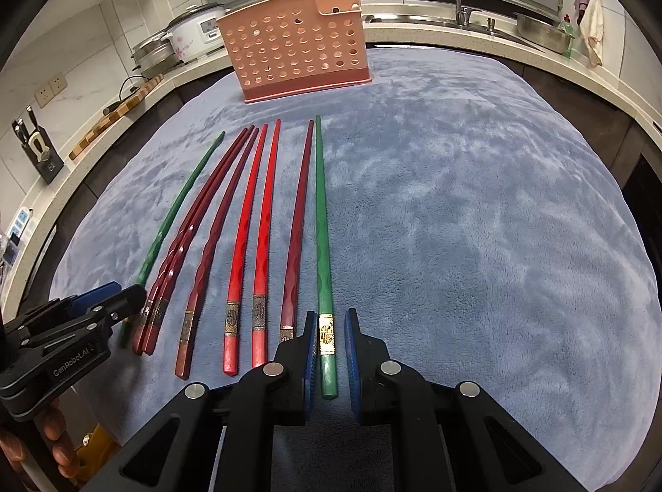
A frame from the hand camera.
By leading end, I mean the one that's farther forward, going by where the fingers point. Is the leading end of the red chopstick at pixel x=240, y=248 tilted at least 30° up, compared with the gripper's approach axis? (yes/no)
Yes
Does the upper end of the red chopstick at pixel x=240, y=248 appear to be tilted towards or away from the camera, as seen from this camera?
Away
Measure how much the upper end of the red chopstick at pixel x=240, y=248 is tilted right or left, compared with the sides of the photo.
8° right
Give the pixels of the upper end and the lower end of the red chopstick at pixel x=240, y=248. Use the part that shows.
x=266, y=124 and x=229, y=375
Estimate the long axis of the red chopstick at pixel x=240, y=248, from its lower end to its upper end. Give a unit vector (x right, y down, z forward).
(-0.08, -0.80, 0.59)
